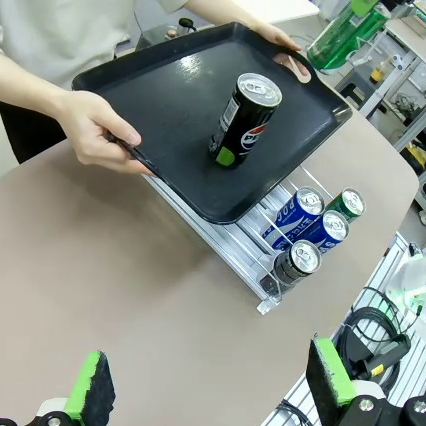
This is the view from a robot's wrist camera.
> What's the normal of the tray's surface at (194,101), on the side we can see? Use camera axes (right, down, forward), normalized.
[0.27, -0.45, -0.85]
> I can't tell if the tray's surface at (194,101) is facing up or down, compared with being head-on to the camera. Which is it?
up
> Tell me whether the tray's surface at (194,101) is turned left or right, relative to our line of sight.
right
